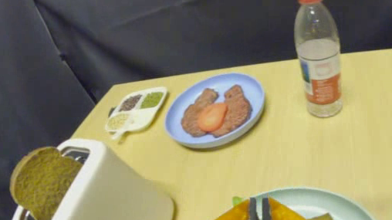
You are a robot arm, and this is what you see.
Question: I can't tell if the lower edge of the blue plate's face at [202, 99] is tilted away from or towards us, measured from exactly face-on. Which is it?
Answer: towards us

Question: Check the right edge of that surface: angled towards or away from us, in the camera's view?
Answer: towards us

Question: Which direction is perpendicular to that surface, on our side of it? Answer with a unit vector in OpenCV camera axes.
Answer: x=-0.43, y=-0.67, z=-0.60

